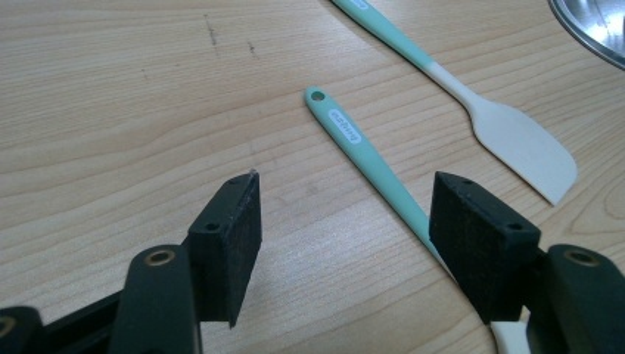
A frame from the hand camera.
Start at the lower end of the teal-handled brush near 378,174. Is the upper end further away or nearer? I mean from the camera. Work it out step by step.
Ends: upper 309,87; lower 453,268
Axis, lower to upper (right, down, forward): x=-0.56, y=-0.78, z=0.29
Result: Further away
